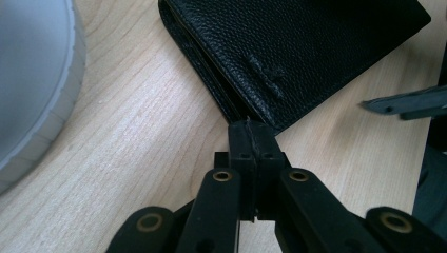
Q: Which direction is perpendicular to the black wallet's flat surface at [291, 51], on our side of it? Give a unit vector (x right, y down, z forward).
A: x=0.29, y=-0.24, z=-0.93
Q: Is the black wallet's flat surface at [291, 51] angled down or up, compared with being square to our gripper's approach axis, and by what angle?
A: 33° up
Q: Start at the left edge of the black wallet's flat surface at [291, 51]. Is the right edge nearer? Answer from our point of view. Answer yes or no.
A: no
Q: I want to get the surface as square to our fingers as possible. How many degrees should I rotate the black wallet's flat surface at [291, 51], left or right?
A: turn it 20° left
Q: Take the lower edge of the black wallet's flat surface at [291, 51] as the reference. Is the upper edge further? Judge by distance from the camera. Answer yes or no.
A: yes
